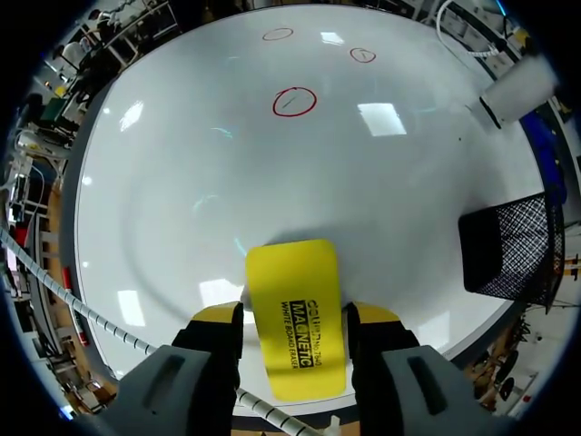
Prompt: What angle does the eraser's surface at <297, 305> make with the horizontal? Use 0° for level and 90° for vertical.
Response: 1 deg

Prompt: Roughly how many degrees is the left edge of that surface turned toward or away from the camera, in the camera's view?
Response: 1 deg away

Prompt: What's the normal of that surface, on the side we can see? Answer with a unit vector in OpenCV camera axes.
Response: [-0.05, -0.18, -0.98]

